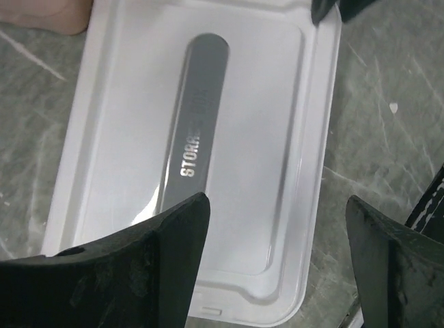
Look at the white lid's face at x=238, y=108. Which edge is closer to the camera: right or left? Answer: right
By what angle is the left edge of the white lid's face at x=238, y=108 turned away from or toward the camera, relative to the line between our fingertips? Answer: 1 deg away
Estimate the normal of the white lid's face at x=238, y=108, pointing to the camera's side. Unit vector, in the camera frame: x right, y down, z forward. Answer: [-0.25, -0.01, -0.97]
